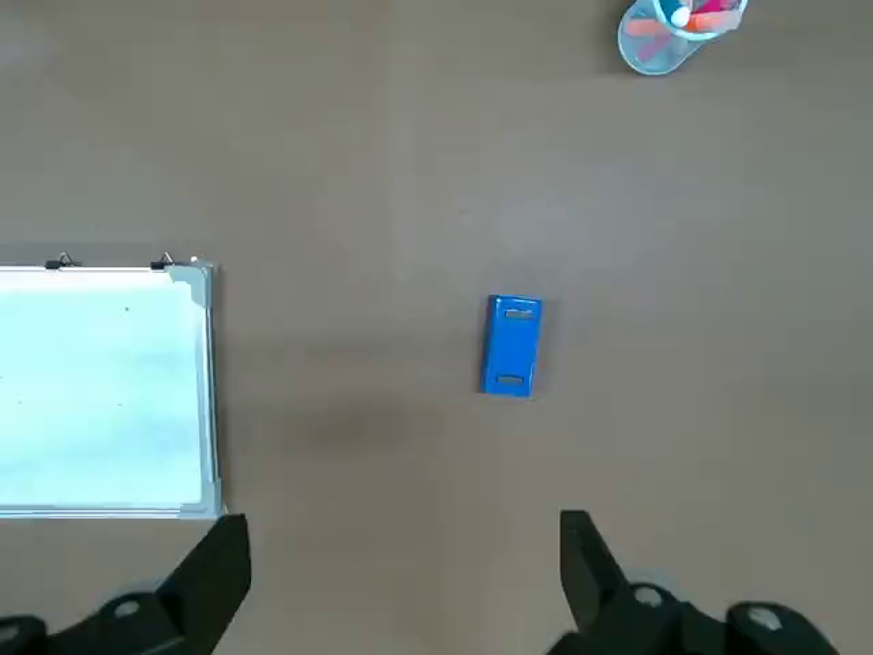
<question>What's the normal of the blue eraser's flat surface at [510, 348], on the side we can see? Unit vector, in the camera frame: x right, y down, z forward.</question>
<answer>[0.02, 0.13, -0.99]</answer>
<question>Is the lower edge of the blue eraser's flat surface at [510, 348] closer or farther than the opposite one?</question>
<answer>Farther.</answer>
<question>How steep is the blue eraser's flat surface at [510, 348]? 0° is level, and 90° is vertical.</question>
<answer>2°.</answer>
